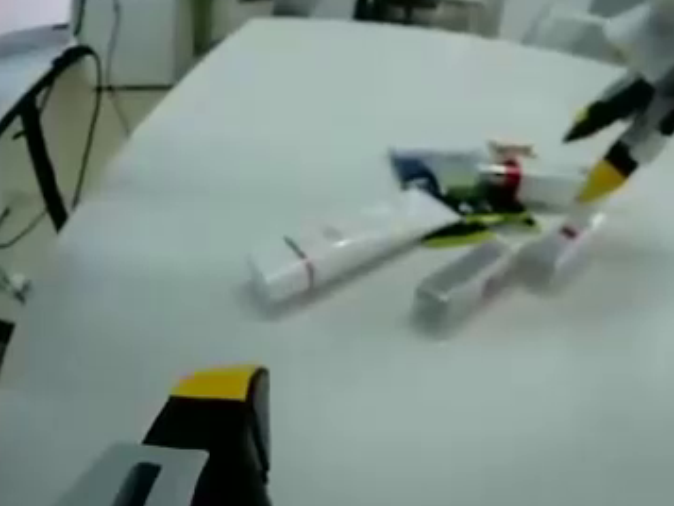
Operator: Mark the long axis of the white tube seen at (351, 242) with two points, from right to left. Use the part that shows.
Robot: (451, 199) and (252, 285)
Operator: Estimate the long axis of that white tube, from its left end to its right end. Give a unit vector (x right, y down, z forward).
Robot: [0.78, -0.35, 0.51]
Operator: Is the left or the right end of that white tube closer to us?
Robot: the left end
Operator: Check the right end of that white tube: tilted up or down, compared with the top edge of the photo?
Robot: up
